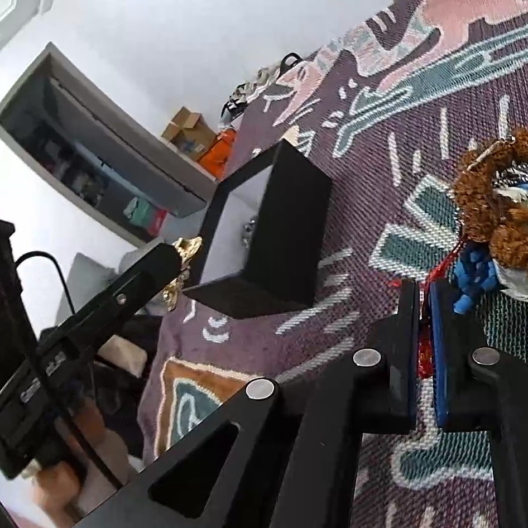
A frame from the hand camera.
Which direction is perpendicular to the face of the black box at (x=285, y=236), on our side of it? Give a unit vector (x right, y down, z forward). x=0.59, y=-0.19, z=-0.79
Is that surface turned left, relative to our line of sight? No.
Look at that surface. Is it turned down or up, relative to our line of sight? Up.
